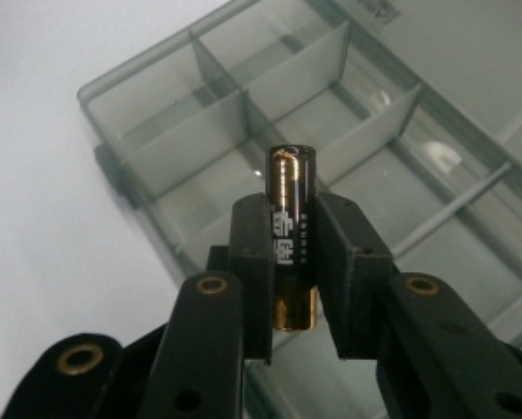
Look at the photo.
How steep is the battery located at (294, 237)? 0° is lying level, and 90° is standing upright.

22 deg

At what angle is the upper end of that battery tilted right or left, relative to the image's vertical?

2 deg left

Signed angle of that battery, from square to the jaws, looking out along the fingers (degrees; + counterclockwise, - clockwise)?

2

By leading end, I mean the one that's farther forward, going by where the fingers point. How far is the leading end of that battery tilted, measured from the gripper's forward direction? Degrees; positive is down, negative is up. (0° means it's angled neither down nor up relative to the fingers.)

-73

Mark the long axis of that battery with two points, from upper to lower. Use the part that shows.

(290, 146) and (297, 331)

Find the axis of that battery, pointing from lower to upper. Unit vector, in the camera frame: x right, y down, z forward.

[-0.03, -1.00, -0.01]

